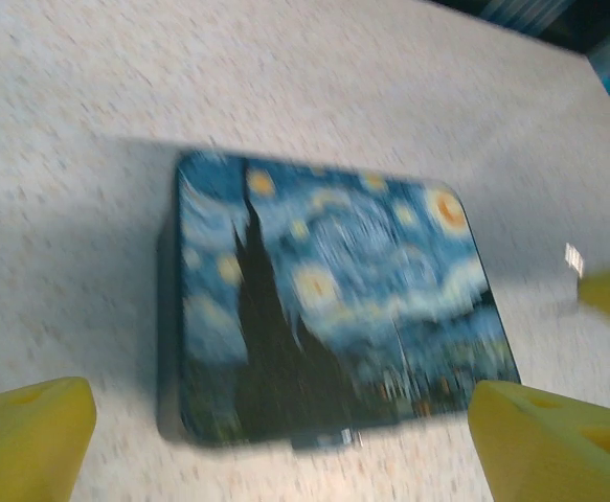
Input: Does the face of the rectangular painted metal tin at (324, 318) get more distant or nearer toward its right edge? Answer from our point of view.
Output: More distant
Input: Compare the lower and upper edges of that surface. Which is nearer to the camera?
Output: The lower edge
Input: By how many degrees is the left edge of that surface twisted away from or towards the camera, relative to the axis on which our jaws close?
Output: 24° towards the camera
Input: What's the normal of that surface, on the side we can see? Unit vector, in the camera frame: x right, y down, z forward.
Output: x=0.44, y=-0.40, z=-0.80
